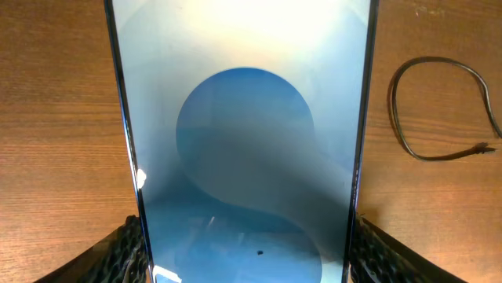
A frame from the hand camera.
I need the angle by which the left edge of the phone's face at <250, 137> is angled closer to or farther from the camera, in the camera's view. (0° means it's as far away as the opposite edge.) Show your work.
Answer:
Normal (right, down, forward): [0.03, 0.26, -0.97]
Result: 2° closer
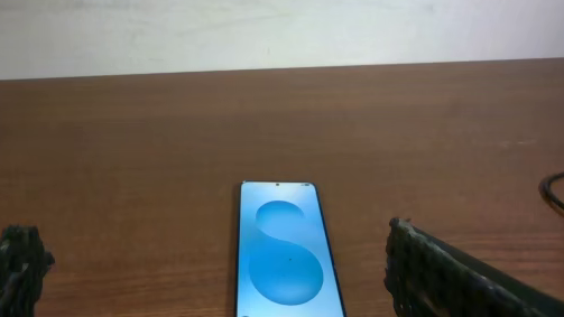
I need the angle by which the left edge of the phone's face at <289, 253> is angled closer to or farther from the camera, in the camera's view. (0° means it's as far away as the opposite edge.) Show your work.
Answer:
Normal (right, down, forward): [0.06, -0.79, -0.61]
Result: 6° closer
